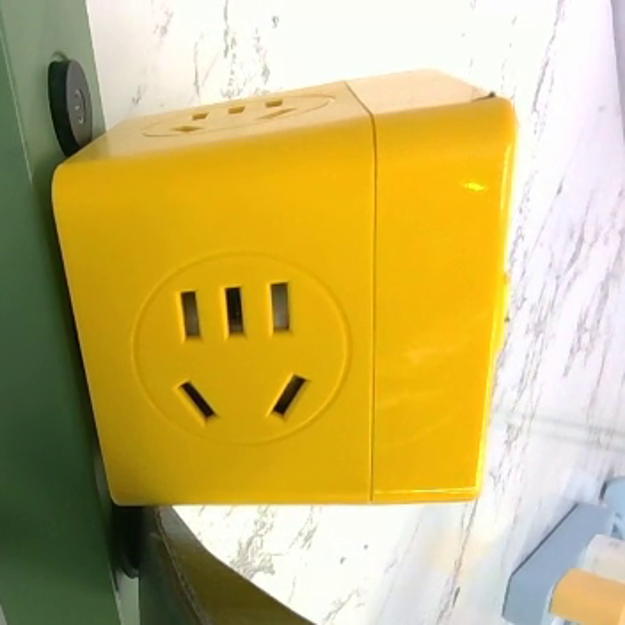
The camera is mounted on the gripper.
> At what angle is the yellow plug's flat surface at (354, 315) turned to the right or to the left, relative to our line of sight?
To the right by 6 degrees
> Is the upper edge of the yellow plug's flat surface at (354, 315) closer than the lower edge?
Yes
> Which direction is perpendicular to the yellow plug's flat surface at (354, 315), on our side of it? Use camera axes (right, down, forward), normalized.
[0.05, 0.38, -0.93]
